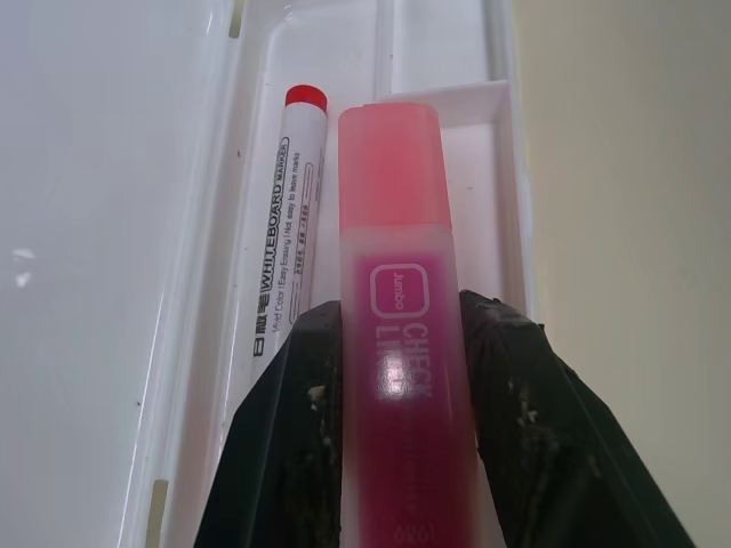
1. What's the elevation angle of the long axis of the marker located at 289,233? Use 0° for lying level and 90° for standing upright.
1 degree
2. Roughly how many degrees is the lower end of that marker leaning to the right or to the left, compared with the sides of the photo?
to the left by 7 degrees
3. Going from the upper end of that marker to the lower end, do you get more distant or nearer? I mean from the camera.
nearer
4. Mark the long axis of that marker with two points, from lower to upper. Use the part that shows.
271,376 and 309,85
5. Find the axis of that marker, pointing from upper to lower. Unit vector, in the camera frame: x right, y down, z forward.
[-0.06, 0.94, -0.35]
